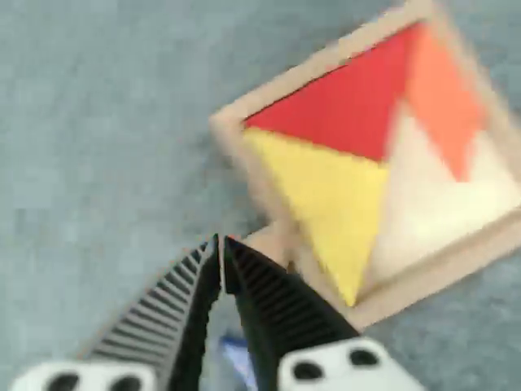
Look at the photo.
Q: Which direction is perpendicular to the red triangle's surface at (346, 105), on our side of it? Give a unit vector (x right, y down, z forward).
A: x=-0.02, y=-0.06, z=-1.00
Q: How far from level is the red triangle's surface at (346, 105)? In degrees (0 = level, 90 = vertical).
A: 1°
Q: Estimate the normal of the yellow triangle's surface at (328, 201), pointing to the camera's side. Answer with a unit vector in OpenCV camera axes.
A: x=-0.01, y=-0.05, z=-1.00
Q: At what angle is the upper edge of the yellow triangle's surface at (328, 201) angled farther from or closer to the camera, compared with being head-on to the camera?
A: Farther from the camera by 2°
